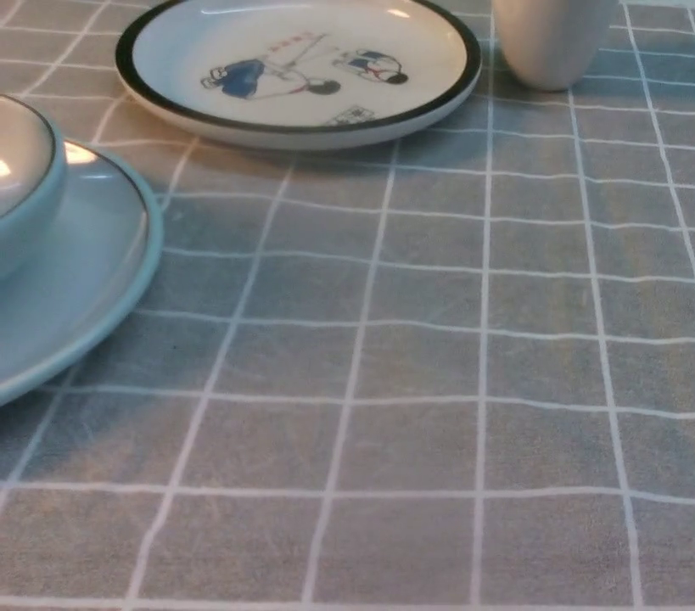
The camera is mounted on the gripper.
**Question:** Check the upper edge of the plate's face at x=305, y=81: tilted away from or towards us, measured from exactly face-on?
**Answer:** away from us

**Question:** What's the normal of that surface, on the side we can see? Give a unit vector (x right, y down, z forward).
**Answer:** (-0.07, -0.72, -0.69)

